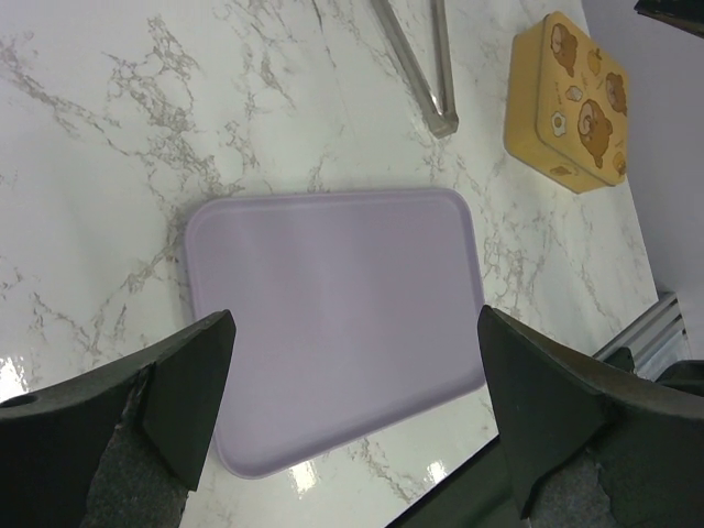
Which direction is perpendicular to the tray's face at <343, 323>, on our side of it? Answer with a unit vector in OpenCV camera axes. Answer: x=0.52, y=-0.10, z=-0.85
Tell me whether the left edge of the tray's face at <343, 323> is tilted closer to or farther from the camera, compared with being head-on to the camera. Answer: Closer to the camera.
